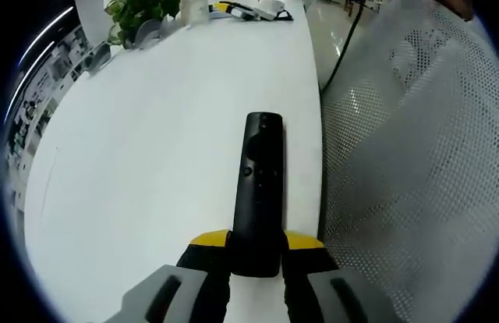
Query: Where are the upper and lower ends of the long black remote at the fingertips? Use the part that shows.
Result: (264,112) and (252,276)
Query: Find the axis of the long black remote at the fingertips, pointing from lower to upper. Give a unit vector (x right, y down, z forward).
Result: (0.09, -0.95, 0.31)
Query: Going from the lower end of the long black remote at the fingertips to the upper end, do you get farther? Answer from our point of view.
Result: Yep
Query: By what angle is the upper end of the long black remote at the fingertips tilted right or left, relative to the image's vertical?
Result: Right by 4 deg
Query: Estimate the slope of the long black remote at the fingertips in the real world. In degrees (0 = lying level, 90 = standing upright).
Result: 7 deg
